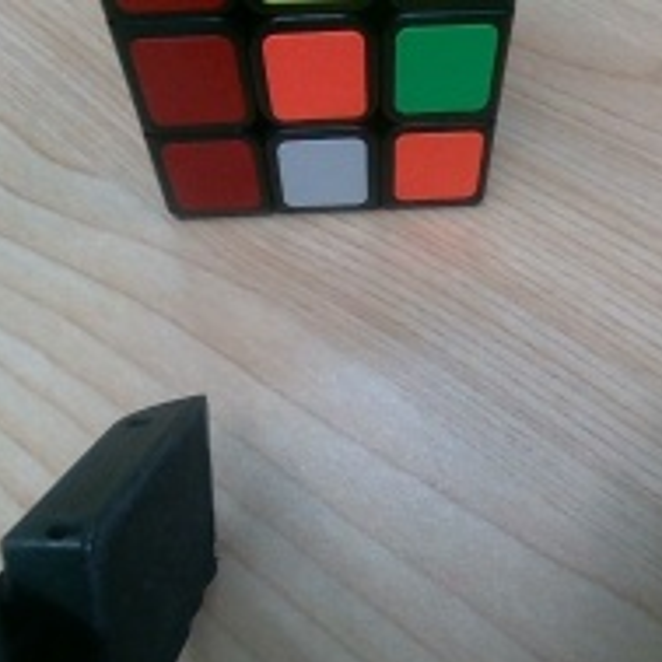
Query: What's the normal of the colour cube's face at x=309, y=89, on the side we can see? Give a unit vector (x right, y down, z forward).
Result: [0.03, 0.77, -0.64]
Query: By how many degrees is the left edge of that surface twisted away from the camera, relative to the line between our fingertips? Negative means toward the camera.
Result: -4
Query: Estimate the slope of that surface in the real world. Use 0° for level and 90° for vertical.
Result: 86 degrees
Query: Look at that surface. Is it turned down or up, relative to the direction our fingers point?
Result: down
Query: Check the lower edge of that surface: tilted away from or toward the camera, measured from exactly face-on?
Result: away
